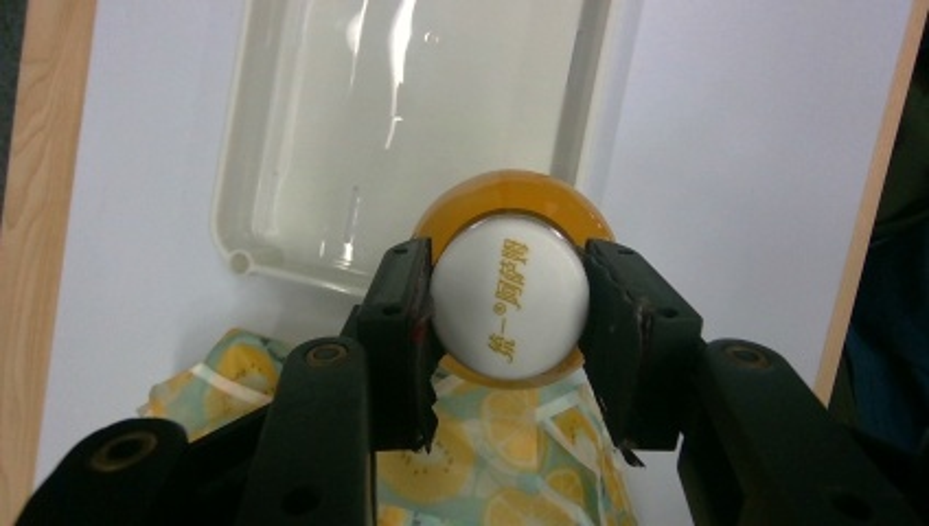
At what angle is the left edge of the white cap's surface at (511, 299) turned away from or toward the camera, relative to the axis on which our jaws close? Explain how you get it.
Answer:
Normal (right, down, forward): x=-0.12, y=0.09, z=-0.99
Line between the fingertips: x=1.00, y=0.00, z=0.00
Result: 7 deg away from the camera
